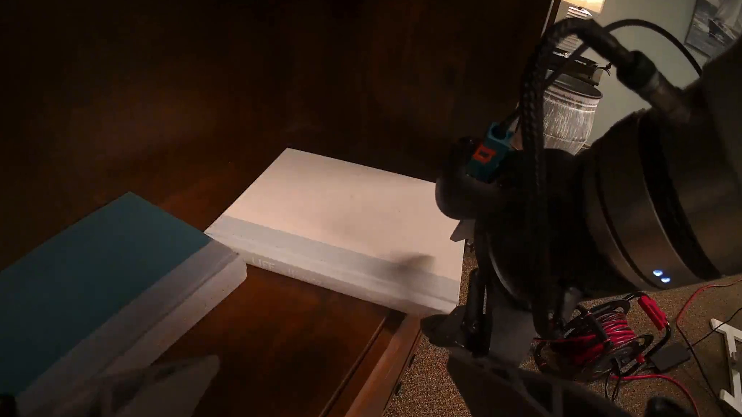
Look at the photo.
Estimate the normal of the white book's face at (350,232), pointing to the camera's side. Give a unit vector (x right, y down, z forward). [0.14, -0.80, -0.59]
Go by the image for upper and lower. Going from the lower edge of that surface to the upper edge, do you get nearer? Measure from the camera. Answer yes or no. No
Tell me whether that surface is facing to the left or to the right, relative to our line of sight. To the right
